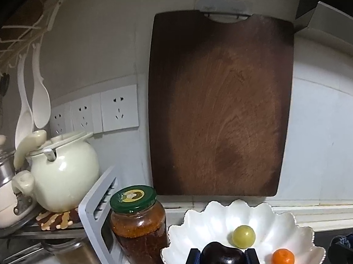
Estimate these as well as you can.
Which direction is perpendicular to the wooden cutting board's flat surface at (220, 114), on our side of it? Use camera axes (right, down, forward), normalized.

x=-0.15, y=0.15, z=-0.98

